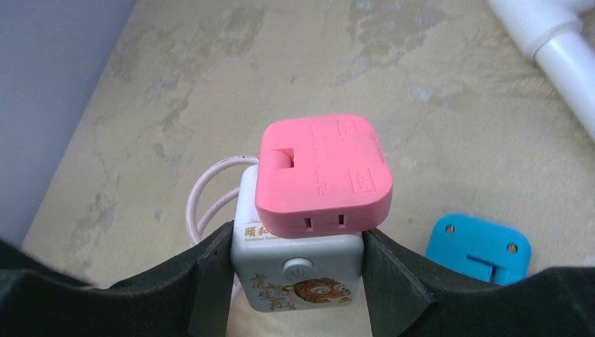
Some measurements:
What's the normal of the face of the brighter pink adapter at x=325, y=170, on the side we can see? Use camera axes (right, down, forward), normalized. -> x=-0.14, y=-0.69, z=-0.71
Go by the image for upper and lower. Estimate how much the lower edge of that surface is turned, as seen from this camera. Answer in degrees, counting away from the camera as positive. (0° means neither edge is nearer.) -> -43
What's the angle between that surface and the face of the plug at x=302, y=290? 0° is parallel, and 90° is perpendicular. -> 82°
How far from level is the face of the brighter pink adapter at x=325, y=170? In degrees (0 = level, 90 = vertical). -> 30°
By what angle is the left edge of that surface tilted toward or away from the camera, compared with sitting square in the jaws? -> 7° away from the camera
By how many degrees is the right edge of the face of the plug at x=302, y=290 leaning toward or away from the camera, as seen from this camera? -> 3° away from the camera
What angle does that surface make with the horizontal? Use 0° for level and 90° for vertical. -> 64°
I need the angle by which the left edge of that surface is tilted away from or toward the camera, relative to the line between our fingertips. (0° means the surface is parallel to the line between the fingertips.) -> 1° toward the camera
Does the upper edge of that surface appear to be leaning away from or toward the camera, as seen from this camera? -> toward the camera
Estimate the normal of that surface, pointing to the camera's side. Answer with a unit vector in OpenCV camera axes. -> x=0.01, y=0.61, z=-0.79
